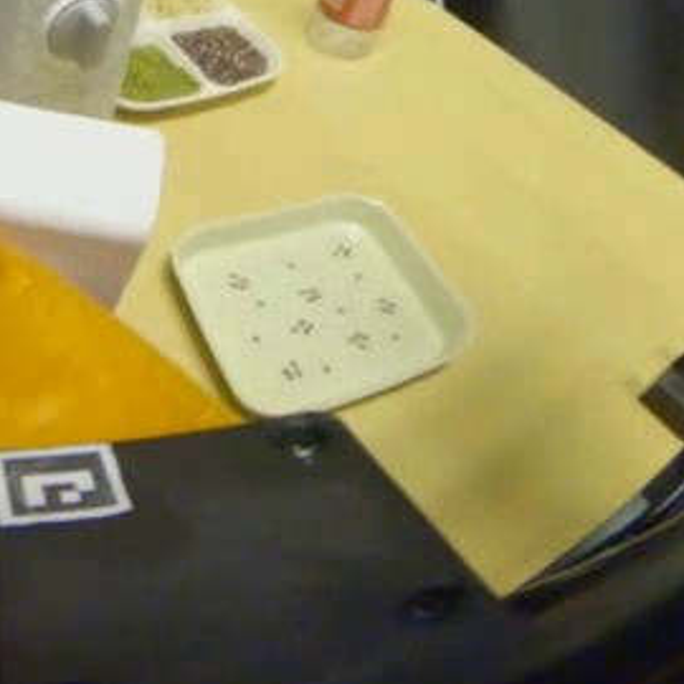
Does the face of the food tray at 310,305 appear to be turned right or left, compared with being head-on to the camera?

Right.

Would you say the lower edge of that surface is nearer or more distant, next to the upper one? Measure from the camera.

Nearer.

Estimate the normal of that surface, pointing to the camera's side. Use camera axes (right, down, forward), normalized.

[0.38, -0.50, -0.78]

